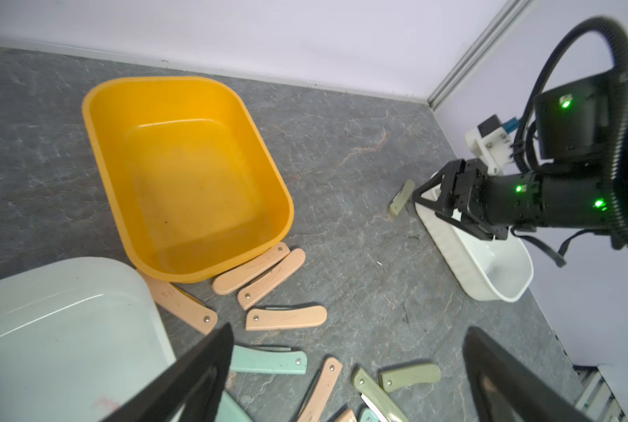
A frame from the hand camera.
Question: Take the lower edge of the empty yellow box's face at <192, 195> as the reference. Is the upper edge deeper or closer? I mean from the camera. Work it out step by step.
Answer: Normal (right, down, forward): [0.30, -0.44, -0.85]
Result: Deeper.

